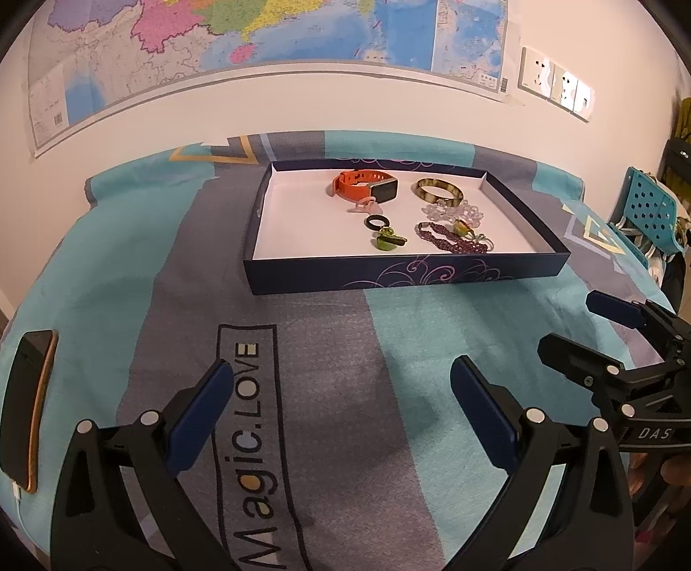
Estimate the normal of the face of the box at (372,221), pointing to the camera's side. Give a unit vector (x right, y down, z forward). (0.06, -0.68, -0.73)
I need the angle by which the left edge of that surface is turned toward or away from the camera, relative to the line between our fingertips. 2 deg toward the camera
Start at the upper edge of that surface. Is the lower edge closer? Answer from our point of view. yes
